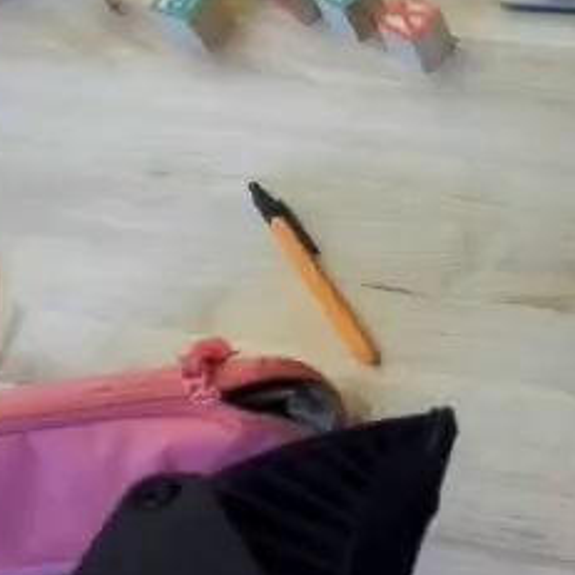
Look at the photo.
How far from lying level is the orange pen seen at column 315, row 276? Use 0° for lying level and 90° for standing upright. 1 deg
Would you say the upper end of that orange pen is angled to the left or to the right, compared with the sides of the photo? to the left
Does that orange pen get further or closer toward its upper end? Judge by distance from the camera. further
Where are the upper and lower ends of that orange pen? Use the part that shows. column 255, row 181 and column 373, row 366
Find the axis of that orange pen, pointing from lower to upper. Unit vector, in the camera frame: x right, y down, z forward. [-0.40, -0.70, 0.59]
